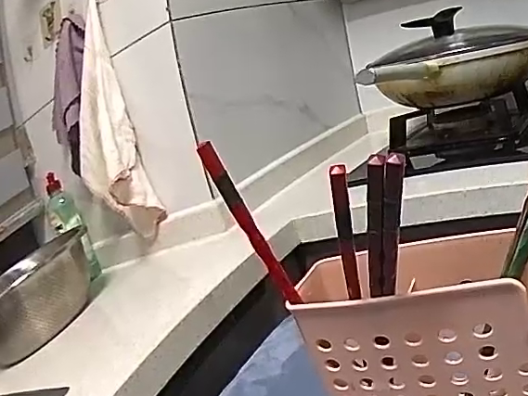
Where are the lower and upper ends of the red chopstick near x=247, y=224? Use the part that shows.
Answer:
x=298, y=305 and x=200, y=142
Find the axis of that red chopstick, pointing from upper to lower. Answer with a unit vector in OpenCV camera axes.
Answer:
[0.53, 0.83, 0.16]
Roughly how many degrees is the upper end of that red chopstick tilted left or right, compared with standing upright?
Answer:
Left by 11°
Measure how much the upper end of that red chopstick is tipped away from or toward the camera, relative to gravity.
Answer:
Away by 2°
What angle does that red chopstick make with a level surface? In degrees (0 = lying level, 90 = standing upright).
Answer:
78°
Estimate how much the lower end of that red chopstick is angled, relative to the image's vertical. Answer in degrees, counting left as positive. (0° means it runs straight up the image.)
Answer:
-31
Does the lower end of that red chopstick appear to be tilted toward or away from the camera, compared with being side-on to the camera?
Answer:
Away
